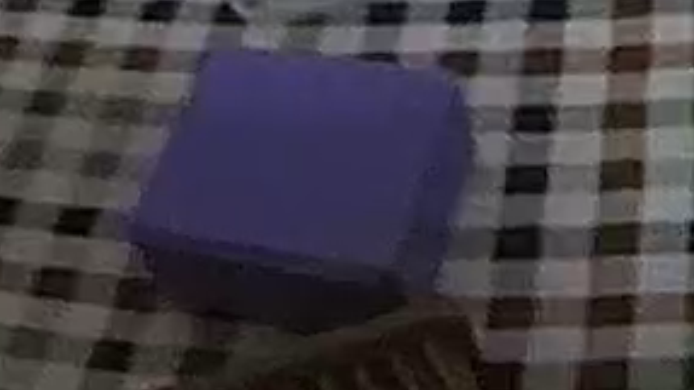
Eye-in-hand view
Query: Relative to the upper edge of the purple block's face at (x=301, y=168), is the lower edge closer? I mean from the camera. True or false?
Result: true
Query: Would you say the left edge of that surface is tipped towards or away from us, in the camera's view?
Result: away
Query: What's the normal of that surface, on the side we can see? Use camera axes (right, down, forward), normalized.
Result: [-0.18, -0.58, -0.80]
